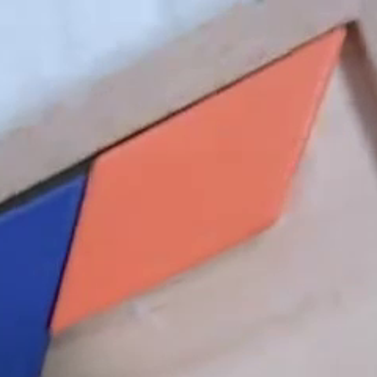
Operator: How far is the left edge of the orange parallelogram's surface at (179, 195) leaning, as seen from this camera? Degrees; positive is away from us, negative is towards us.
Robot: 0
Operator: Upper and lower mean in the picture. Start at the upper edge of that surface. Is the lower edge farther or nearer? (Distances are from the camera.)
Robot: farther
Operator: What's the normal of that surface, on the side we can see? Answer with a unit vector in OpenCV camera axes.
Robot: [0.01, 0.19, -0.98]
